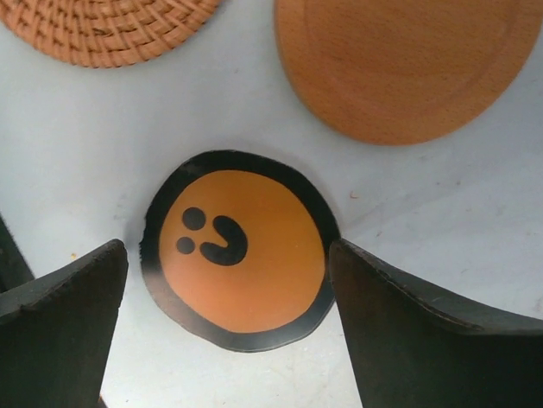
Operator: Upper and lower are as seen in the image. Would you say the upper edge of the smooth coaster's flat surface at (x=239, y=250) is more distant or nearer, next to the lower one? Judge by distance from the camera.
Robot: nearer
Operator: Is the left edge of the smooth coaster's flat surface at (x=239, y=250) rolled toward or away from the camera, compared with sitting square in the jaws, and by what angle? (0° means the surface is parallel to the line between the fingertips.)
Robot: 0 degrees
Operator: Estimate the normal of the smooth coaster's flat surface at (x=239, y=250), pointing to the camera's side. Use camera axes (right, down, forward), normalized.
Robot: (0.11, 0.30, -0.95)
